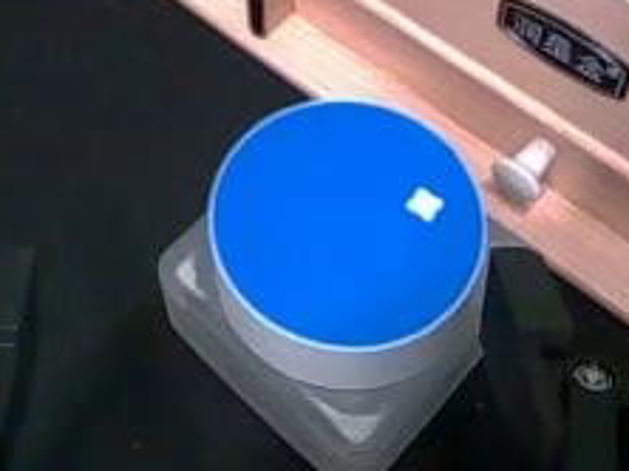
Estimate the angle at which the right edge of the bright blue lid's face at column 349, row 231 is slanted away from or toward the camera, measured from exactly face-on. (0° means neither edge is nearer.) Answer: away by 2°
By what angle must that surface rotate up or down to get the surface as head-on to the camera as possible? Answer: turn it down by 28°
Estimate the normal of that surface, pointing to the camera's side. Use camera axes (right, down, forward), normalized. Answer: [0.00, -0.46, -0.89]
